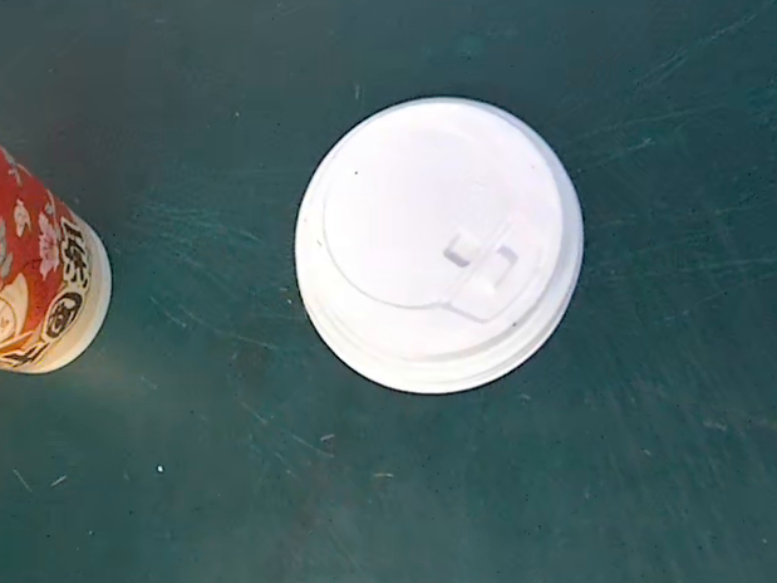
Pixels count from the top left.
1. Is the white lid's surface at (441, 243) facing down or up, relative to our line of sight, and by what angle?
up by 15°
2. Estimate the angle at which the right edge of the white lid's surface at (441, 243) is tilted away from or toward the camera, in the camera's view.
toward the camera by 2°
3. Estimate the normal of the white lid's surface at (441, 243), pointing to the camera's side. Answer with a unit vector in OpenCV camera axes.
[-0.09, -0.22, -0.97]
